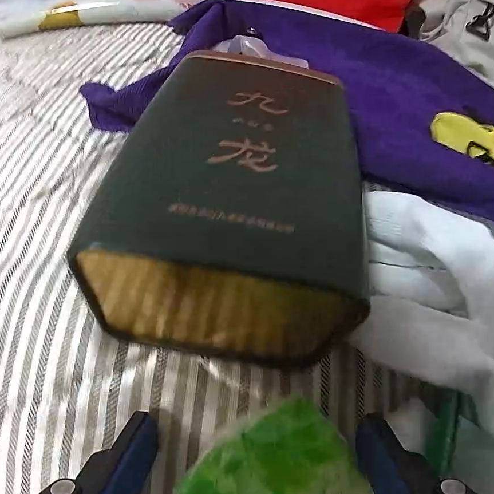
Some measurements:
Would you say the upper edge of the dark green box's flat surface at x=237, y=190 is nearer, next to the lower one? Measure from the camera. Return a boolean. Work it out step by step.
Normal (right, down, forward): x=0.14, y=-0.57, z=-0.81
Result: false
